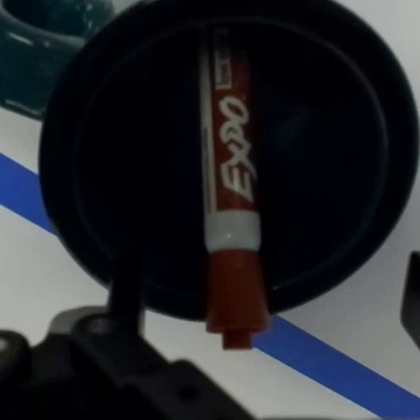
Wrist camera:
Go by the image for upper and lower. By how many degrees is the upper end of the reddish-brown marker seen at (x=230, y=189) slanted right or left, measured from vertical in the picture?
3 degrees left

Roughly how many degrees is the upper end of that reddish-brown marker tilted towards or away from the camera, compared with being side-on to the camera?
19 degrees away

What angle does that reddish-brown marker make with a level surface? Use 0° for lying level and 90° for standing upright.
47 degrees

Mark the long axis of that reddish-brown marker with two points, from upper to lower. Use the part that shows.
(x=222, y=27) and (x=238, y=348)

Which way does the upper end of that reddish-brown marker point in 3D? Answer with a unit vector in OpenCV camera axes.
[-0.04, -0.96, 0.28]

